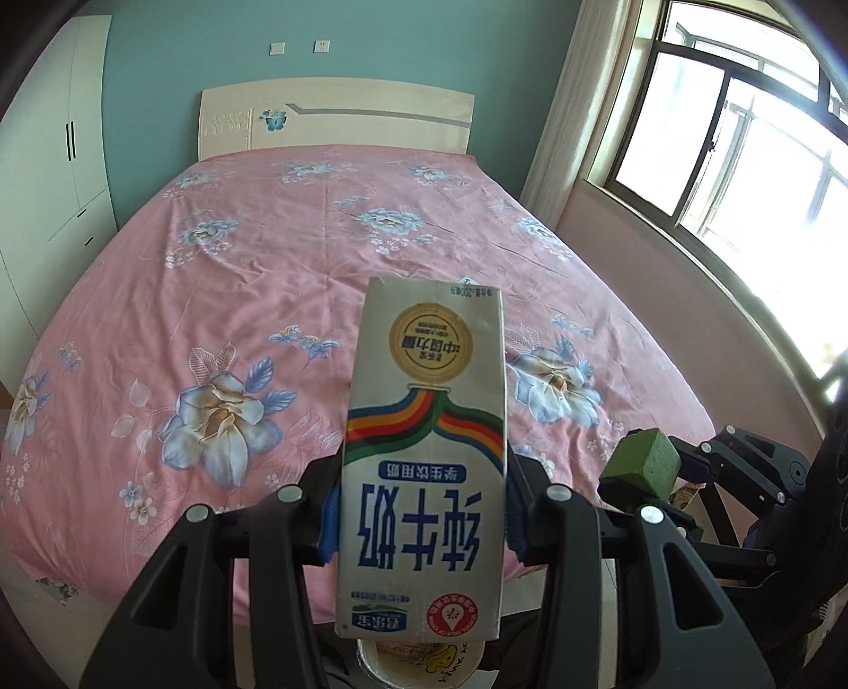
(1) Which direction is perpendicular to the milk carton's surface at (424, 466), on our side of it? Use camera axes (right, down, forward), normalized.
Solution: [0.09, -0.41, -0.91]
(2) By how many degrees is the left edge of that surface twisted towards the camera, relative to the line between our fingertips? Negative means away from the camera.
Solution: 5
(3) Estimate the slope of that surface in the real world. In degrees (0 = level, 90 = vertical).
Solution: 21 deg
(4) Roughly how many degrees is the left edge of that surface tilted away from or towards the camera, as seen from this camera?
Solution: 5 deg towards
